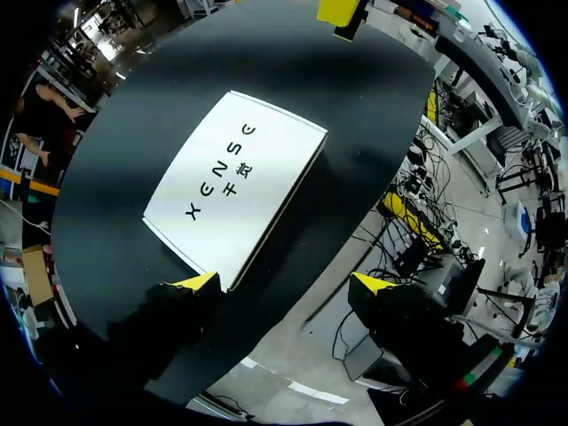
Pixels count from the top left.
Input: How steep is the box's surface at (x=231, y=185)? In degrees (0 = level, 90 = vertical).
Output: 0°
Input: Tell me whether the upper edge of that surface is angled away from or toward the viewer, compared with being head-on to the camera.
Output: away from the viewer
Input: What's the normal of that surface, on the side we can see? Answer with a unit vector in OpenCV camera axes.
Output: (-0.04, -0.12, -0.99)
